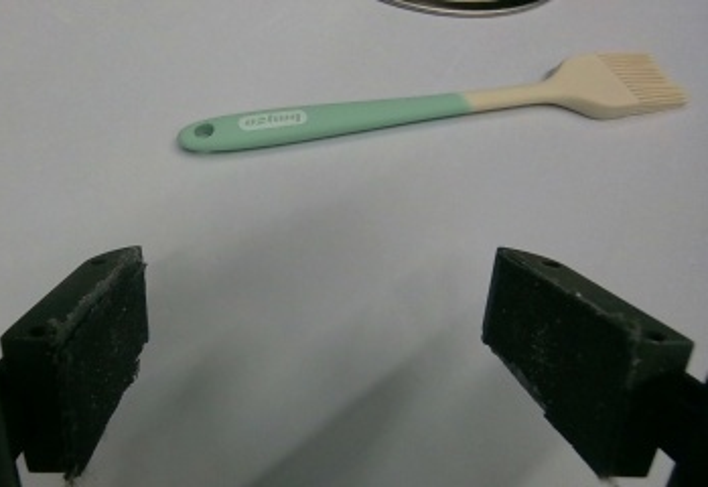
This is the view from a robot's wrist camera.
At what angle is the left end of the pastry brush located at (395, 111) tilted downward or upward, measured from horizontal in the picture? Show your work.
Ends: left (177, 141); right (690, 71)
Result: 8 deg down
